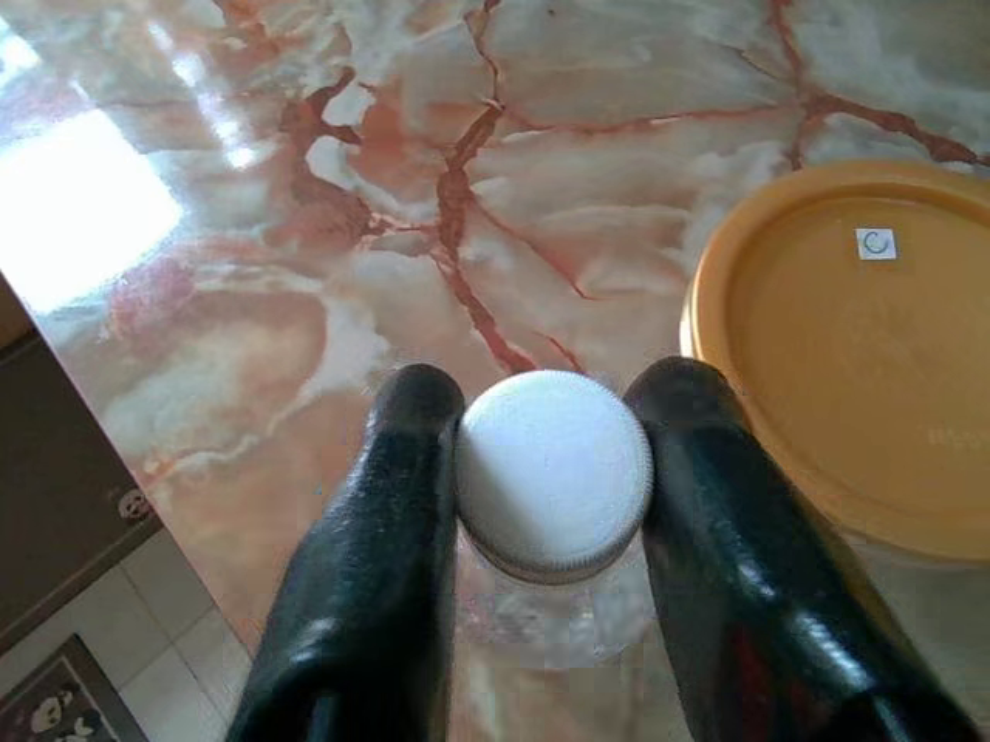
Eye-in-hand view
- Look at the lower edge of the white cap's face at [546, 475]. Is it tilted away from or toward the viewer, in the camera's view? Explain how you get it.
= Normal (right, down, forward): (-0.07, -0.48, -0.87)
Result: Toward the viewer.
